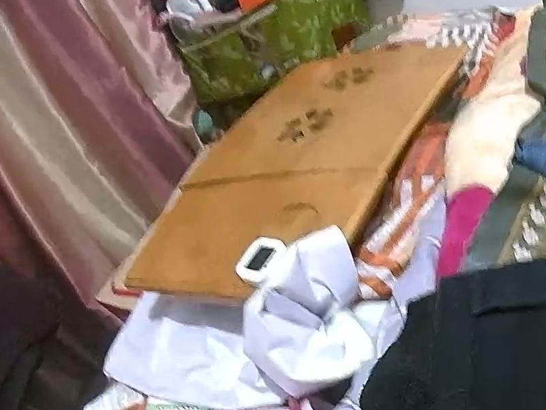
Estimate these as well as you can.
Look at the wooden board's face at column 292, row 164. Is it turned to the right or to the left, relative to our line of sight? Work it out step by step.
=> Normal (right, down, forward): [-0.47, -0.71, -0.52]
Result: left
